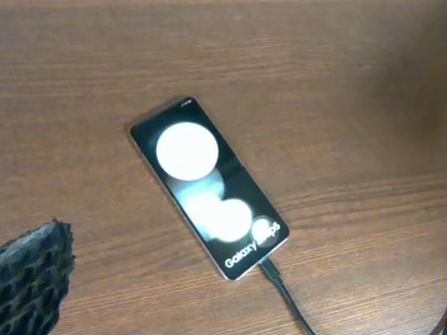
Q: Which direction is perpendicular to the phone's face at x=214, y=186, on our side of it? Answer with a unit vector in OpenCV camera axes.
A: (0.16, -0.29, -0.94)
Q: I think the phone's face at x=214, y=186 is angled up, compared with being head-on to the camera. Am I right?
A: yep
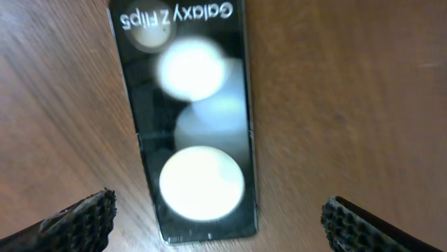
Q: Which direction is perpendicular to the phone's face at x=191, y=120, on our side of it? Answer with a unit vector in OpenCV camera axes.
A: (0.03, 0.29, -0.96)
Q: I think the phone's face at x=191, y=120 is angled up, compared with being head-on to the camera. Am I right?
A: nope
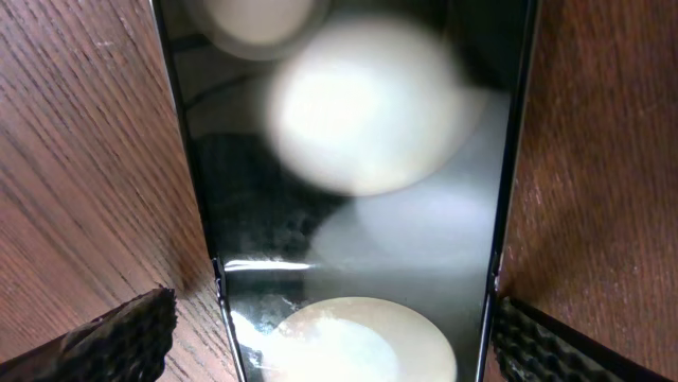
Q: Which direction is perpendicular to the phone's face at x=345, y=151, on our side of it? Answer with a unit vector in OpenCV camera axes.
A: (-0.05, 0.39, -0.92)
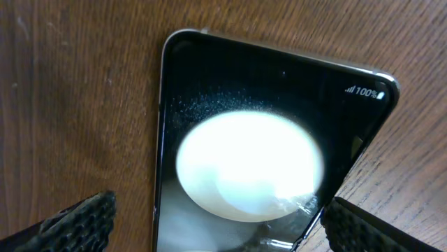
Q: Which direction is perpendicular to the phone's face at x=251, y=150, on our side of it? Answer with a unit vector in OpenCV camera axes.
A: (-0.10, 0.51, -0.86)
